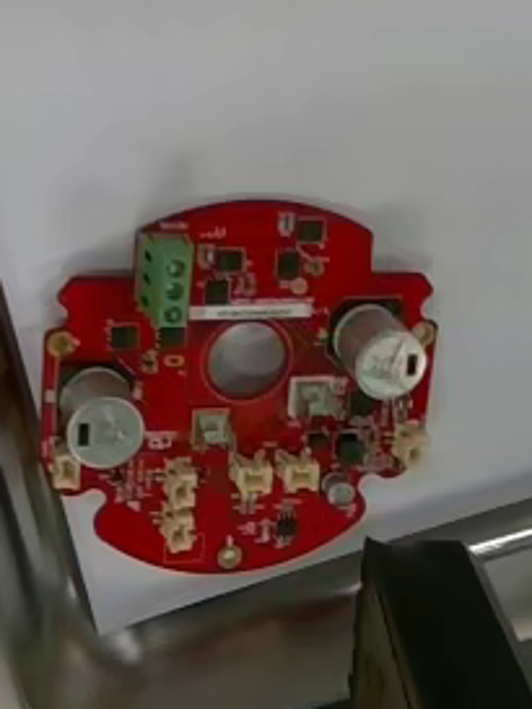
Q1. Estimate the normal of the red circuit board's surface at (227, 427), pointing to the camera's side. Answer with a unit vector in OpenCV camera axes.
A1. (0.29, 0.40, -0.87)

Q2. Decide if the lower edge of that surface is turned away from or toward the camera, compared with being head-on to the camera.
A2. away

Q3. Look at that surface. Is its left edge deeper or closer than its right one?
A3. closer

